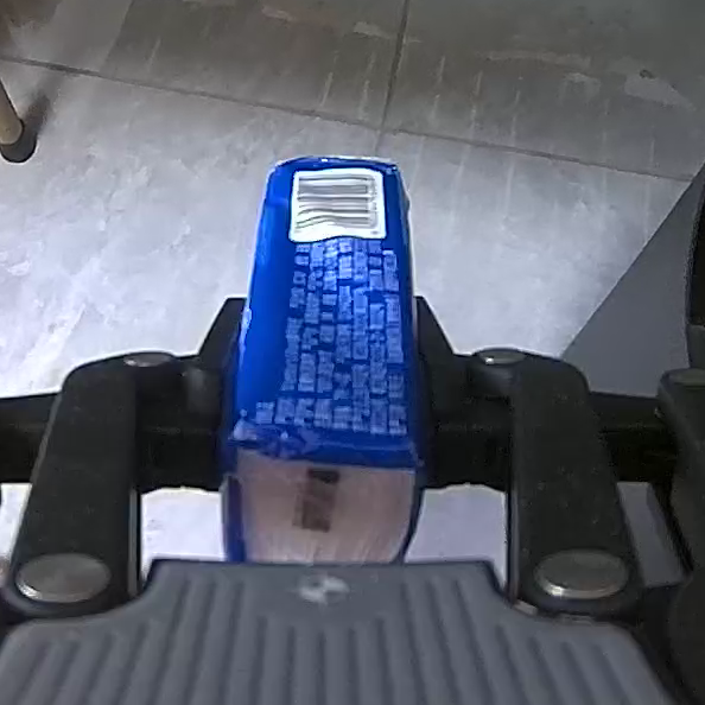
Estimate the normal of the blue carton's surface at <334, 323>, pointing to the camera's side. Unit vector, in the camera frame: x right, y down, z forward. [0.03, -0.77, -0.64]
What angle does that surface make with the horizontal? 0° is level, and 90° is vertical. 36°
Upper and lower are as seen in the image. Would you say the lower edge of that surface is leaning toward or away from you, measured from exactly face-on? toward
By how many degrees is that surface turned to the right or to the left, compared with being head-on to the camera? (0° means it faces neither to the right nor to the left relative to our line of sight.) right by 2°
